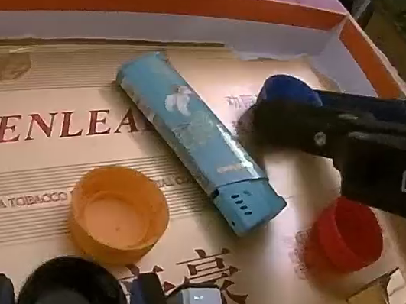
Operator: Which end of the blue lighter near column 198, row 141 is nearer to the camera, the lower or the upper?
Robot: The lower end
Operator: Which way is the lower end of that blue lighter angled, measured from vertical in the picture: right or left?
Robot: Right
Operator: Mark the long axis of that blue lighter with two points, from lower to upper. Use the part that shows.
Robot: column 266, row 224 and column 128, row 59
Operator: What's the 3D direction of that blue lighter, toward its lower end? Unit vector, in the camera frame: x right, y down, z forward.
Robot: (0.62, 0.74, -0.28)
